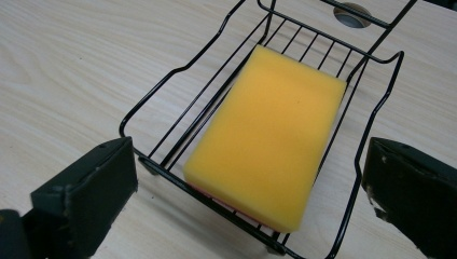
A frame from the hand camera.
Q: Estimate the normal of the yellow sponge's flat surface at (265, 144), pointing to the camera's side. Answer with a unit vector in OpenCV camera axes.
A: [0.05, -0.44, -0.89]
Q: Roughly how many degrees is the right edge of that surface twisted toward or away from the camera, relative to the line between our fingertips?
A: 2 degrees away from the camera
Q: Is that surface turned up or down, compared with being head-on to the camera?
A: Up
